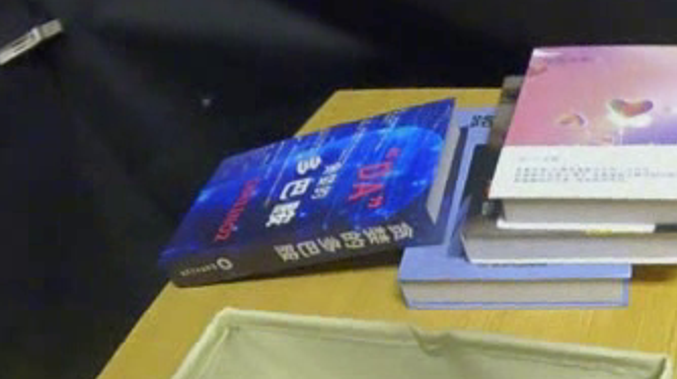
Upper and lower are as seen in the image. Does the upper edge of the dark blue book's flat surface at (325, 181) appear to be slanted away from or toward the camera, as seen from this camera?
Away from the camera
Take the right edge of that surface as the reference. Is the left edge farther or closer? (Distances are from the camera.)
Farther
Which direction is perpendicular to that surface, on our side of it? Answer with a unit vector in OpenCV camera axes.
x=-0.44, y=-0.72, z=-0.53
